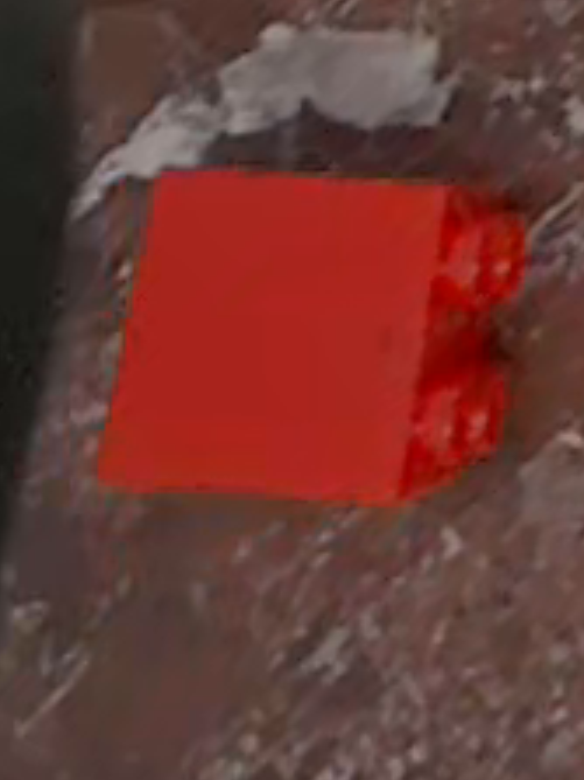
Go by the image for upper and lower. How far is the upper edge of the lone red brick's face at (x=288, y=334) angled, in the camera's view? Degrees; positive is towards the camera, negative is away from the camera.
1
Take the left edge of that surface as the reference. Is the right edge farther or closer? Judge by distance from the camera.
closer
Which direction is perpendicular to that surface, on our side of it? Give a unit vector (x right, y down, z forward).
(-0.29, 0.03, -0.96)
